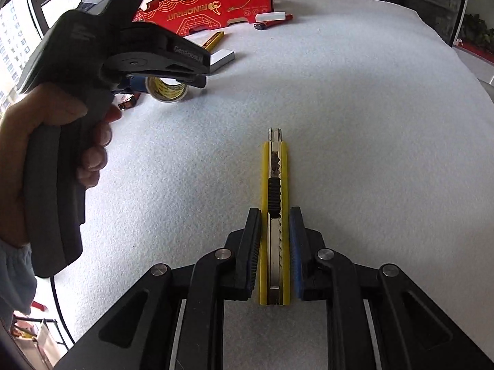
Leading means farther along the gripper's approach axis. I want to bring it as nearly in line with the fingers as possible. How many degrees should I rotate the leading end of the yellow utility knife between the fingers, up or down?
Turn it 37° down.

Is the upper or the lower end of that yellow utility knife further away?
Upper.

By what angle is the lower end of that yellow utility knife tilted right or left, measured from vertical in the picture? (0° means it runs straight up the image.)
0°.

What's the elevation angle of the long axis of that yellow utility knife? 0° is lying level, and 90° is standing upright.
5°.

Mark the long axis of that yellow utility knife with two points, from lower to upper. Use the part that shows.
<274, 304> and <276, 128>

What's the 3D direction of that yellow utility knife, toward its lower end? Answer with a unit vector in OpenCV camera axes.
x=-0.08, y=0.85, z=-0.51

